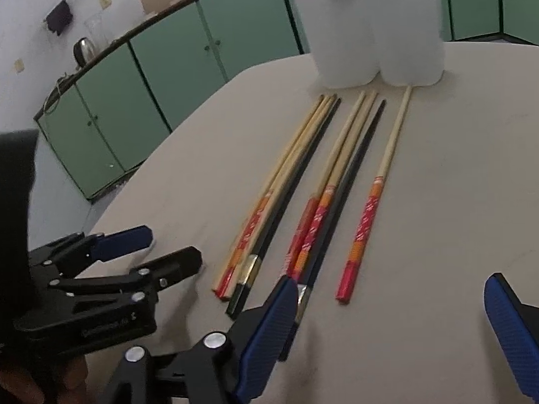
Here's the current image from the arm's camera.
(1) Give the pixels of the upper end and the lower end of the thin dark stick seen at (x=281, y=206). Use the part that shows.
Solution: (x=340, y=98) and (x=232, y=318)
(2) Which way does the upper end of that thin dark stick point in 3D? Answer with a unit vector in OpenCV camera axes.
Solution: x=0.39, y=-0.71, z=0.59
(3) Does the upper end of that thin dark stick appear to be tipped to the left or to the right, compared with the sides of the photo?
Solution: To the right
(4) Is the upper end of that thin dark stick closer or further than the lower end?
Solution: Further
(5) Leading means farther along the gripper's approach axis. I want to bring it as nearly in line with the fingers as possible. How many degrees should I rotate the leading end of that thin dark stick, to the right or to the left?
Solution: Turn it to the left by 8 degrees
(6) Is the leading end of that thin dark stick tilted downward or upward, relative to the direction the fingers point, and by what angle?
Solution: Upward by 30 degrees
